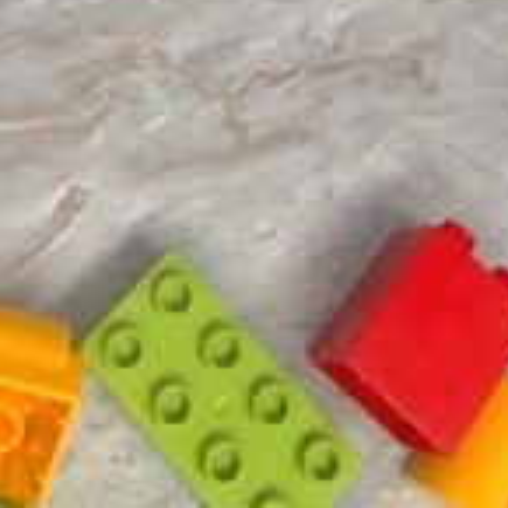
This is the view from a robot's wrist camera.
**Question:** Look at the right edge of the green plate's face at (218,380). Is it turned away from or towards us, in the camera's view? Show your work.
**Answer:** Normal (right, down, forward): [0.20, -0.03, -0.98]
Result: away from us

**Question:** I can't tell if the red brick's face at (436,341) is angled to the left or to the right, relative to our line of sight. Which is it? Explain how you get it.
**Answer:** Normal (right, down, forward): [0.24, -0.03, -0.97]
Result: to the right

